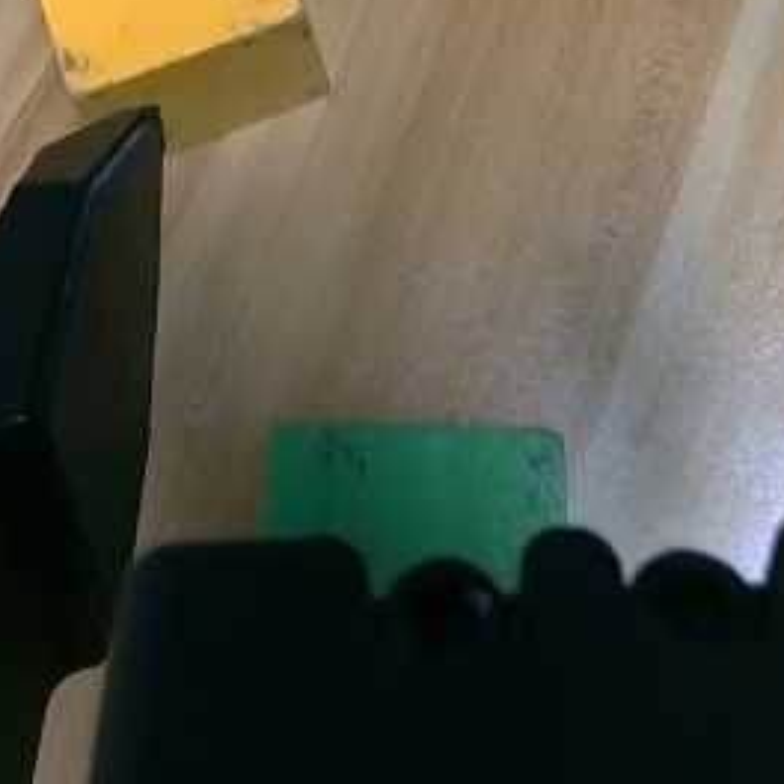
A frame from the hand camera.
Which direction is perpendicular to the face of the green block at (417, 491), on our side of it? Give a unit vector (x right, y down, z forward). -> (-0.06, -0.15, -0.99)
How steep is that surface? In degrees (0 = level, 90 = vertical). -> 2°
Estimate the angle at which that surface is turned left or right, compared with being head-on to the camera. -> 2° left
